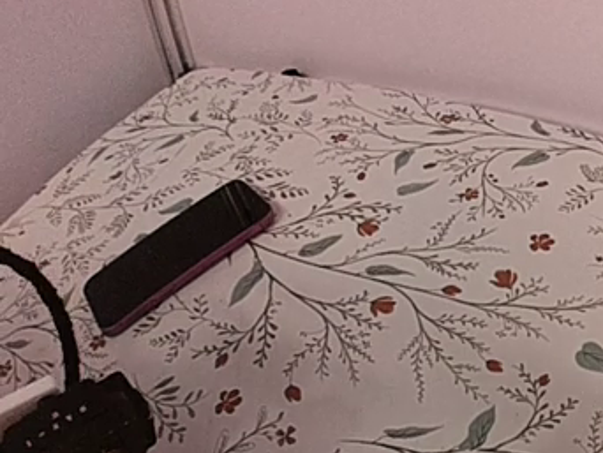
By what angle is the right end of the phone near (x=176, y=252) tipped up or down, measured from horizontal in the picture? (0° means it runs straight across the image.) 37 degrees up.
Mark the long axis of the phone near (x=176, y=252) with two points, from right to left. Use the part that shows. (x=261, y=191) and (x=94, y=318)
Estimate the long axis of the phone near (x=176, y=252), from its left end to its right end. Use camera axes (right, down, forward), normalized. (0.79, -0.53, 0.30)
